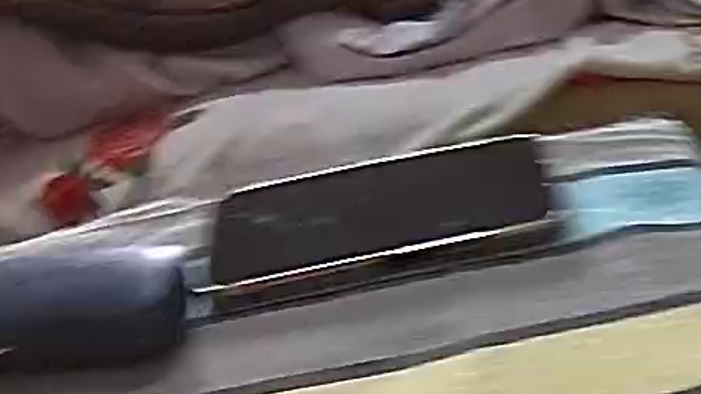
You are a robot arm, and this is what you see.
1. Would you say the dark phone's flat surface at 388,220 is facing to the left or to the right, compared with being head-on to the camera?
to the left
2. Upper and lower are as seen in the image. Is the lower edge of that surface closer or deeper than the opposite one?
closer
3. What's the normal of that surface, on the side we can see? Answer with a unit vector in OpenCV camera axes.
(-0.20, -0.82, -0.54)
